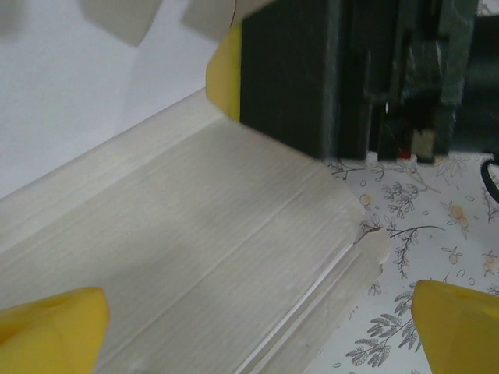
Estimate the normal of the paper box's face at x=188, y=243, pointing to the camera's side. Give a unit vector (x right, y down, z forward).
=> (0.29, -0.31, -0.91)
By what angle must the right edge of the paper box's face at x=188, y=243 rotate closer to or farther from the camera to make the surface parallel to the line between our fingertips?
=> turn it 18 degrees closer to the camera
